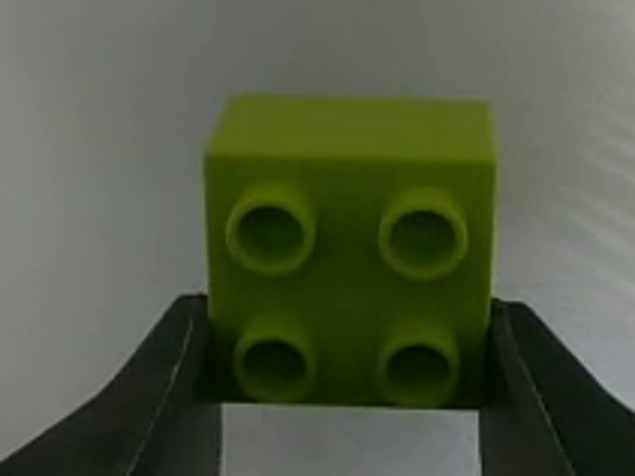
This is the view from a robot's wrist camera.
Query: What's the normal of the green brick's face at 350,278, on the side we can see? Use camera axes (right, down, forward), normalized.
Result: (-0.04, 0.38, -0.92)
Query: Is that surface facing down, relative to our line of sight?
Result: yes
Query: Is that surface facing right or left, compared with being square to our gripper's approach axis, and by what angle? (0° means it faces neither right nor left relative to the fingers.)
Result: 0°
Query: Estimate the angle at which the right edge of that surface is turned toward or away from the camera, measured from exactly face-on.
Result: 1° toward the camera
